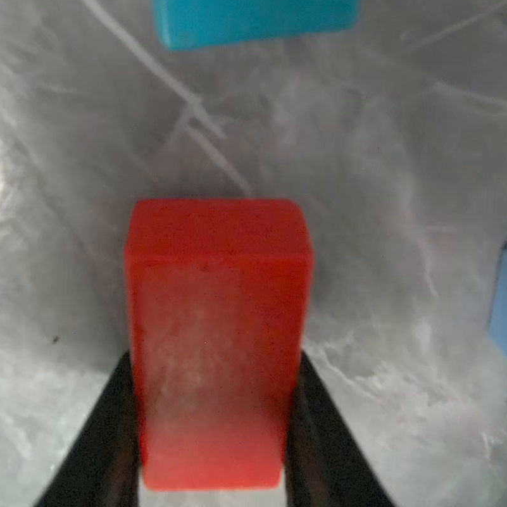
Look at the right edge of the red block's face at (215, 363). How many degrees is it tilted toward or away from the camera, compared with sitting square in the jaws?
away from the camera by 2 deg
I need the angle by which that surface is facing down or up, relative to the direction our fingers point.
up by 4 deg
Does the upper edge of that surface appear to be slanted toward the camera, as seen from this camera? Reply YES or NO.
YES
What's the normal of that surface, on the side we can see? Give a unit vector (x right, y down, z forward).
x=0.10, y=0.61, z=-0.79
